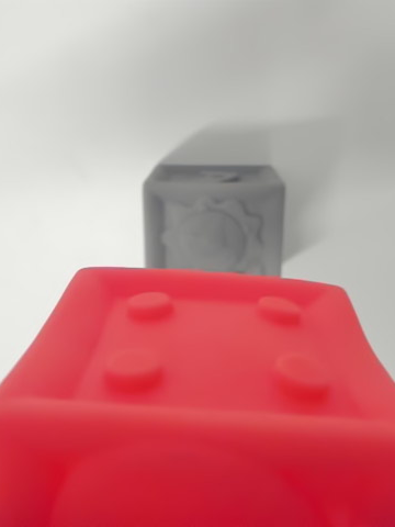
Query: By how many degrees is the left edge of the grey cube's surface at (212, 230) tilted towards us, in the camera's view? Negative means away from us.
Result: -3
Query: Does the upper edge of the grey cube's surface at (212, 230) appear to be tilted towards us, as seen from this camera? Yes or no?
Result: yes
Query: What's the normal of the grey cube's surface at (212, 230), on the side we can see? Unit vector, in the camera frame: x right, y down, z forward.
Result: (-0.07, 0.30, -0.95)
